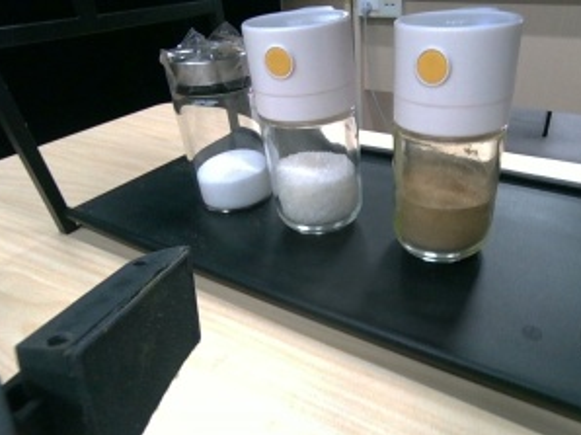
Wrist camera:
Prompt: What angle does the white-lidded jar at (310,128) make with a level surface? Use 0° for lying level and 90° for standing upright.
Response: 85°

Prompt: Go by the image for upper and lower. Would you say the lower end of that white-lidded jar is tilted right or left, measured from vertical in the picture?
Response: right

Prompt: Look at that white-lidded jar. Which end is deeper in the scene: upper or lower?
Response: lower

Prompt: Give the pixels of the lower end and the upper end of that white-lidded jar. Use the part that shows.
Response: (326,232) and (292,10)

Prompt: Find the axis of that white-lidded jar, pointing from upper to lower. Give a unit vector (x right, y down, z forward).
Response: (0.17, 0.82, 0.55)

